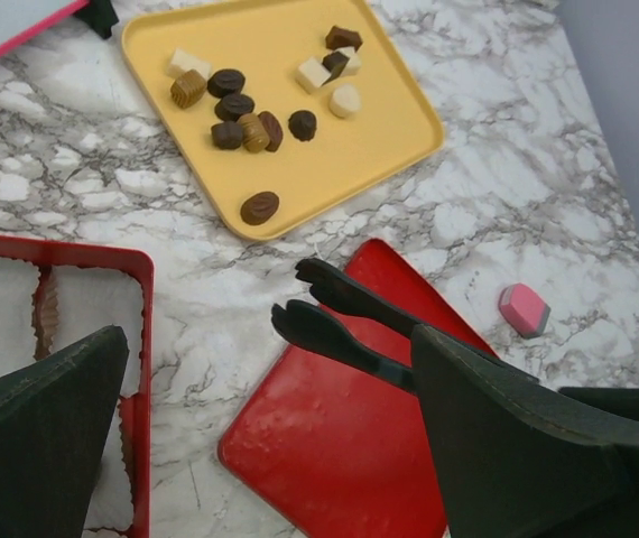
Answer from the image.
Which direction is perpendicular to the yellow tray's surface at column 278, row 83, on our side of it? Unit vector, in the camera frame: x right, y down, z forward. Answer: [0.50, -0.29, -0.81]
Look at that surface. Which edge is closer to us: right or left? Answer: left
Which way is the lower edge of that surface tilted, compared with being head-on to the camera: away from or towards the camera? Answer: towards
